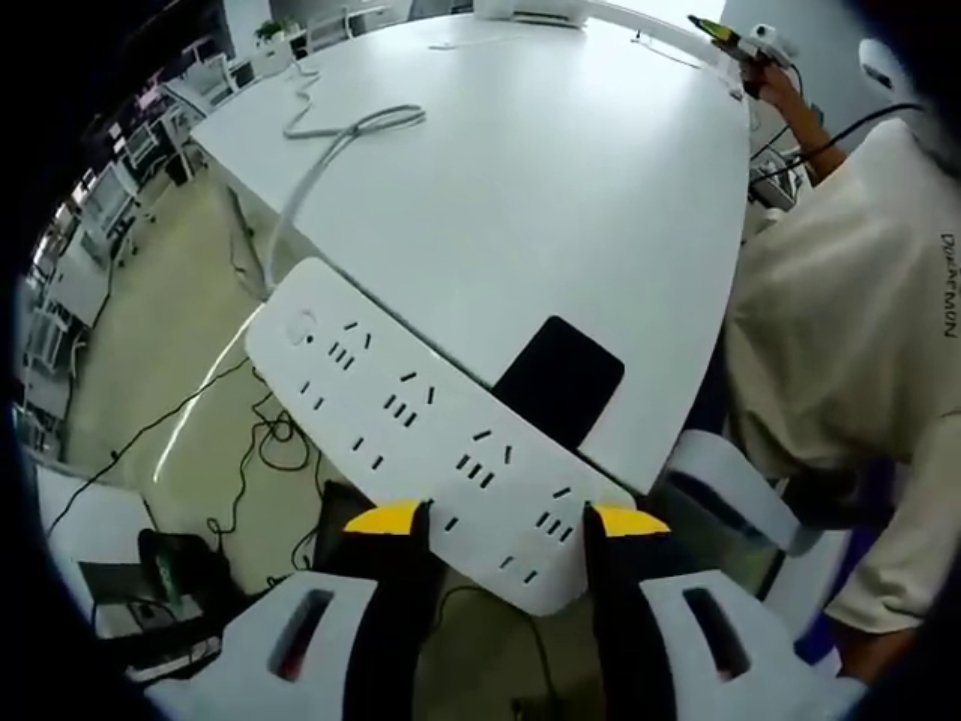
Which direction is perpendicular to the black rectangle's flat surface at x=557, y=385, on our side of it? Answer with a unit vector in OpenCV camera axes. (0.00, -0.33, -0.94)
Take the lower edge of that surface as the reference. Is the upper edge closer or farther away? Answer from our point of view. Farther away.
